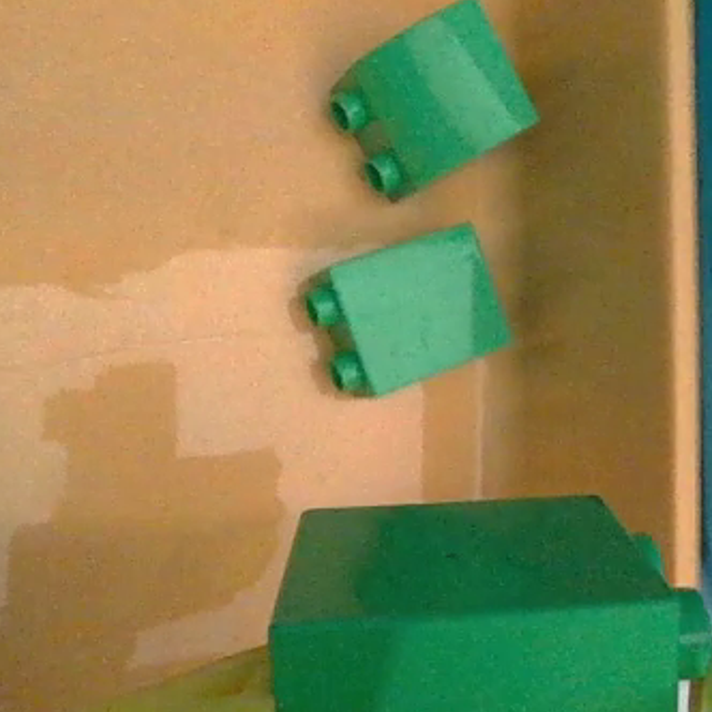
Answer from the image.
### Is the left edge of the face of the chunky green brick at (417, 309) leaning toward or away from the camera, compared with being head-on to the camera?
Toward the camera.

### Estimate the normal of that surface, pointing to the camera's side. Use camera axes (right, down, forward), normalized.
[0.28, -0.02, -0.96]

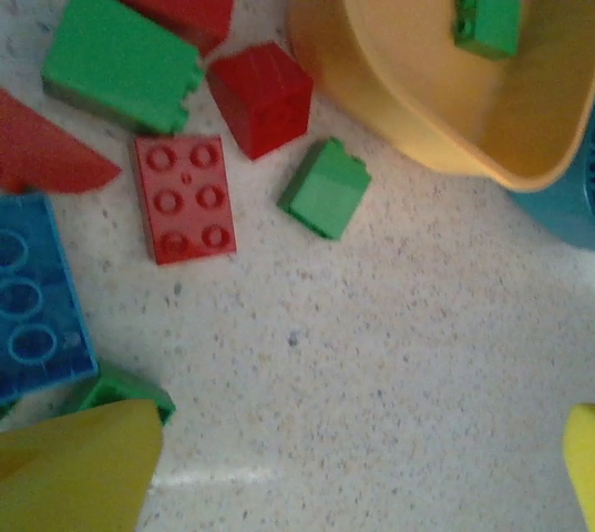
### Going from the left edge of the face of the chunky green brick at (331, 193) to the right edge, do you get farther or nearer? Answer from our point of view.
Farther.

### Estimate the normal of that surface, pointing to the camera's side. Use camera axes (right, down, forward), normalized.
[0.44, 0.15, -0.88]

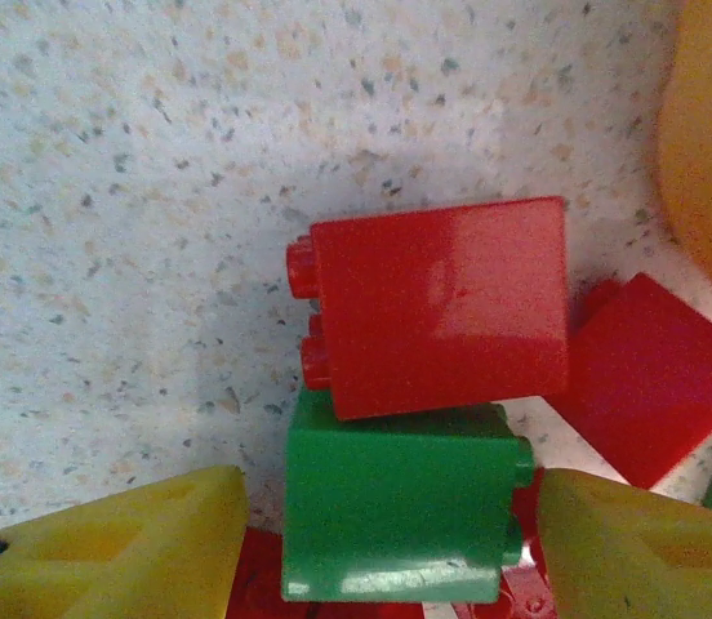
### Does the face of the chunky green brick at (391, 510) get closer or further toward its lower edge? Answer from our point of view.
Further.

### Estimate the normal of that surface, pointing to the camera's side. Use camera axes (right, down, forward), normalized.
[0.00, 0.20, -0.98]

